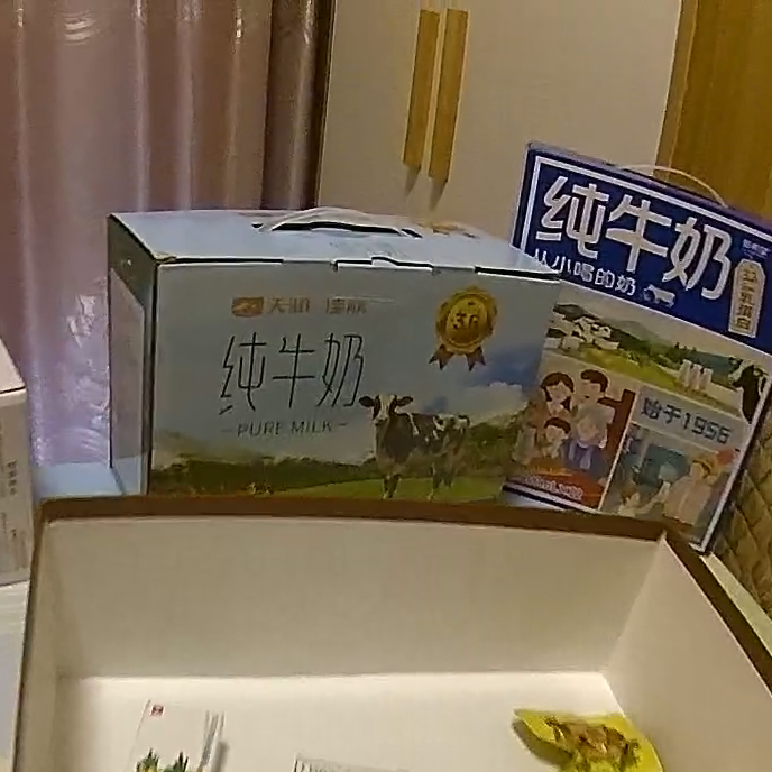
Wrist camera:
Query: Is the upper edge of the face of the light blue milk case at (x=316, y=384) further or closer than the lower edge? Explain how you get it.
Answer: Normal (right, down, forward): (0.46, 0.42, -0.78)
Result: closer
